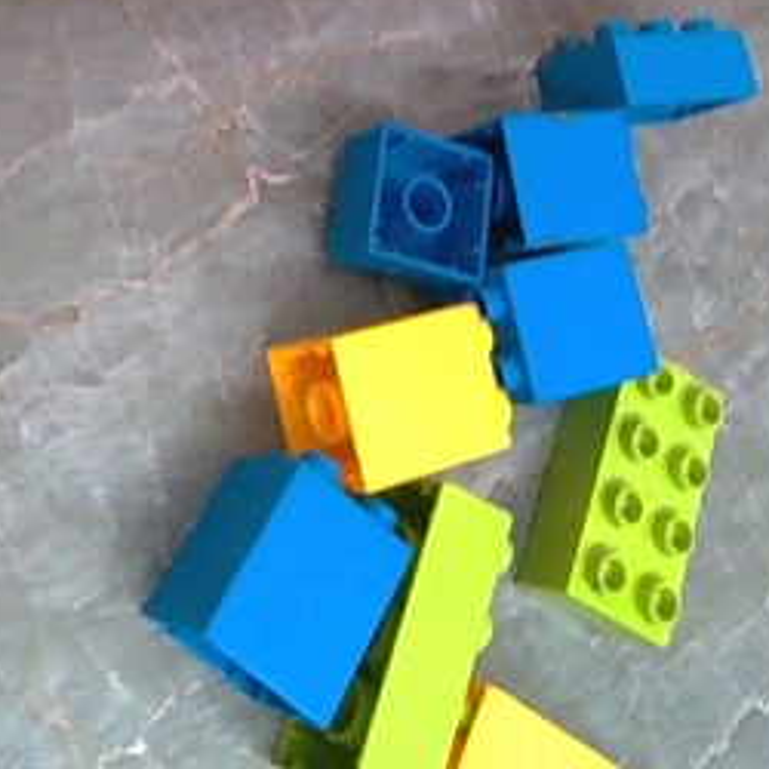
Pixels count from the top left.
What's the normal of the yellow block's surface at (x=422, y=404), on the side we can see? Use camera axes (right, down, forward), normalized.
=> [0.51, -0.07, -0.86]
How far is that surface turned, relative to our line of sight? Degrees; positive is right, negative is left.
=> 32
